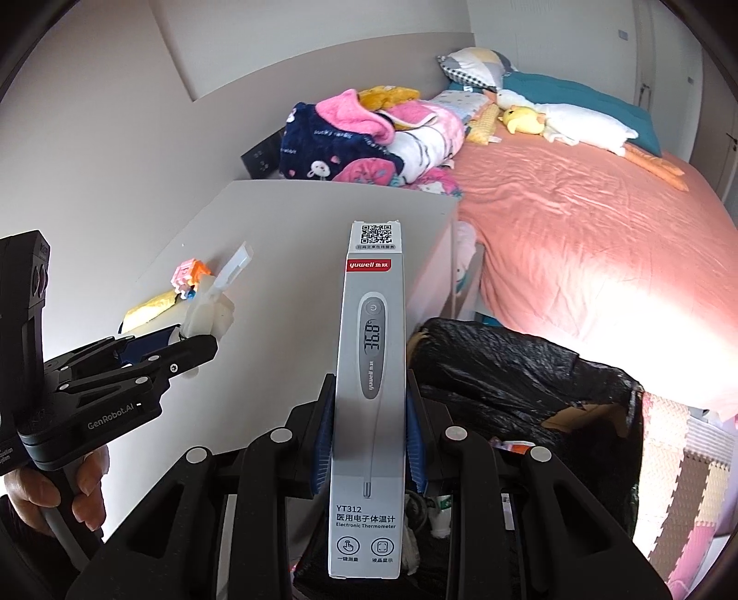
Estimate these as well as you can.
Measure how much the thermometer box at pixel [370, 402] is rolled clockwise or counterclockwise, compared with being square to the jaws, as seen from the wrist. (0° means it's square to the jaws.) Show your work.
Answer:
Ends: upper [375, 220]; lower [363, 579]
Axis, lower to upper (right, down, forward): (0.03, -0.89, 0.46)
Fingers: (0.00, -0.22, 0.98)
Result: Clockwise by 2°
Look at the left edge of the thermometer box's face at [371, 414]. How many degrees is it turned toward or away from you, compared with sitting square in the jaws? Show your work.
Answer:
Normal (right, down, forward): (-0.07, -0.46, -0.89)
Line between the fingertips: (1.00, 0.00, 0.00)
Result: Away from me by 4°
